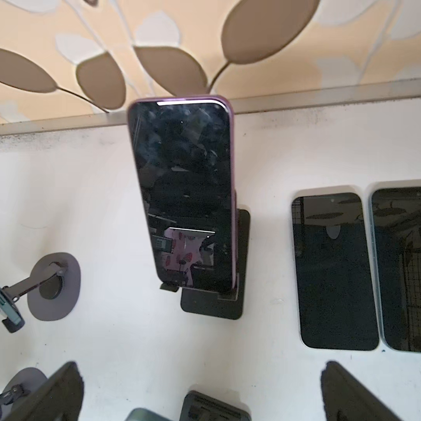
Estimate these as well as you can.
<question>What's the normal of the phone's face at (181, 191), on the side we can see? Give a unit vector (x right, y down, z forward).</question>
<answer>x=-0.24, y=0.49, z=-0.84</answer>
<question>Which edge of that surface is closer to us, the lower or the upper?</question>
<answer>upper</answer>
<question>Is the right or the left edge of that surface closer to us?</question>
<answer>right</answer>
